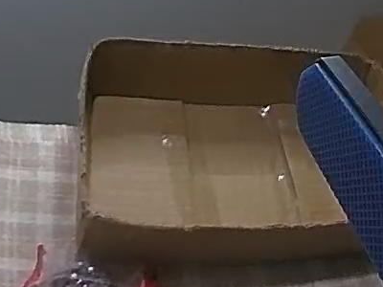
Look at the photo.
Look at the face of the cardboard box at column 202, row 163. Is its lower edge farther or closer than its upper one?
closer
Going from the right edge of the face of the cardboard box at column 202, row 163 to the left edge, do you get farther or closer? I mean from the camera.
closer
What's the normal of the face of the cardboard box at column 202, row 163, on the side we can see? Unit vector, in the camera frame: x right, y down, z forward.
(0.25, -0.61, -0.76)
